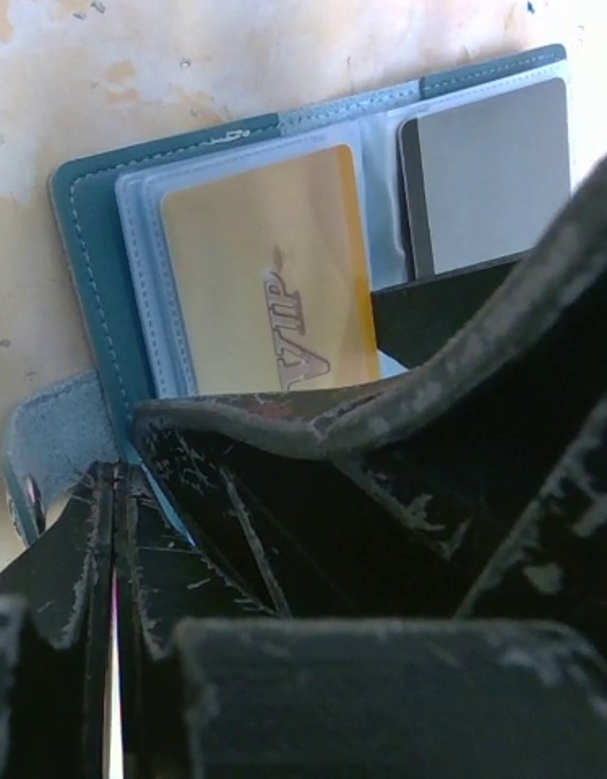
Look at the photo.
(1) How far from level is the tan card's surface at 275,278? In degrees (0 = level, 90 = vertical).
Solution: 3 degrees
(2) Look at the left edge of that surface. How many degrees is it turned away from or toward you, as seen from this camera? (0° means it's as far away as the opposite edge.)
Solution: 38 degrees toward
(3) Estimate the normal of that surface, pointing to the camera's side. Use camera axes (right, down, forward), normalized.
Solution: (0.64, 0.13, -0.76)
